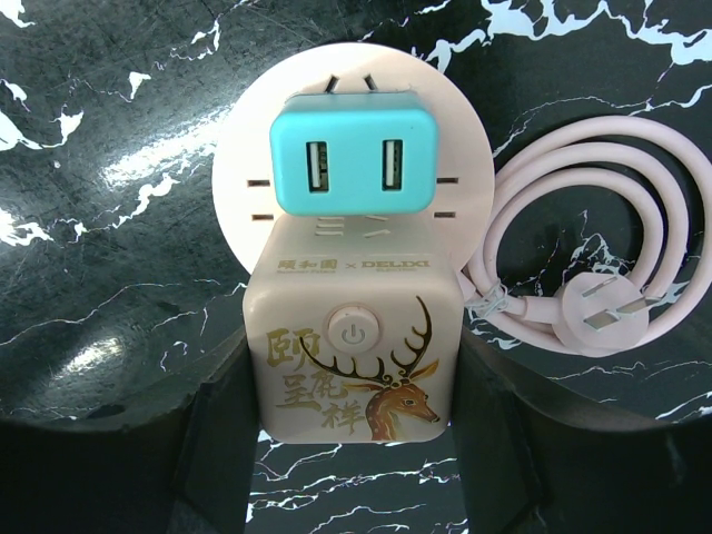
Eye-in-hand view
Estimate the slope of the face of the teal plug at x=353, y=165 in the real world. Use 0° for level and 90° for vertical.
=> 5 deg
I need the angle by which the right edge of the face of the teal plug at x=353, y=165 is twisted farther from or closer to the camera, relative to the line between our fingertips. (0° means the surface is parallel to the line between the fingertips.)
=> 4 deg farther from the camera
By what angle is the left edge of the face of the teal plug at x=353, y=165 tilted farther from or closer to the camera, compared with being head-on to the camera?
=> 4 deg closer to the camera
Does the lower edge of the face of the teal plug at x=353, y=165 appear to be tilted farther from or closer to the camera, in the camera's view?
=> farther from the camera
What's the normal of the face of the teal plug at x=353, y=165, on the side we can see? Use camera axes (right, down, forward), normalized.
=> (0.07, 0.41, -0.91)
